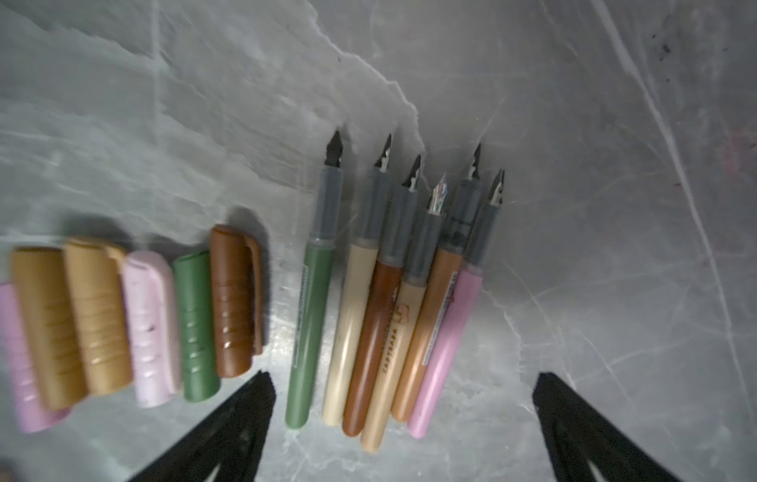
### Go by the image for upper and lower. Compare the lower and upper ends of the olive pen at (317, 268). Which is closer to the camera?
The upper end

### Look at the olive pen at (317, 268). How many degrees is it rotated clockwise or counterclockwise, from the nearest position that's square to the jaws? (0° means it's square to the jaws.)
11° clockwise

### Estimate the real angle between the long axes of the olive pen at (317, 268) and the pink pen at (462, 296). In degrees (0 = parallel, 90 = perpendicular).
7°

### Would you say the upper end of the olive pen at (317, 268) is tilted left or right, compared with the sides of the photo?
Right

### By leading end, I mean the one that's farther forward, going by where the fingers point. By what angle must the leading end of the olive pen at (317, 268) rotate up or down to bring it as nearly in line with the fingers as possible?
Turn it 69° down

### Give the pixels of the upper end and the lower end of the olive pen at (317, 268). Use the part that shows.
(338, 131) and (294, 428)

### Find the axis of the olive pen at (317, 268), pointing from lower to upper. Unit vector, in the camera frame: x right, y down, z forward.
(0.17, -0.98, -0.14)

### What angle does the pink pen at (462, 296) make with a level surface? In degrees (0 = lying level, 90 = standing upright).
0°

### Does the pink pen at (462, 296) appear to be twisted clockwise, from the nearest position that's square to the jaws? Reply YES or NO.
YES

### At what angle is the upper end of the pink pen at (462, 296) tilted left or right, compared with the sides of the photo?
18° right

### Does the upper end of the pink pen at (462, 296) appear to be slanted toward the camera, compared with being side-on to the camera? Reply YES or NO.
YES

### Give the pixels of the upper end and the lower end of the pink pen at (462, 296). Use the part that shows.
(503, 170) and (416, 438)

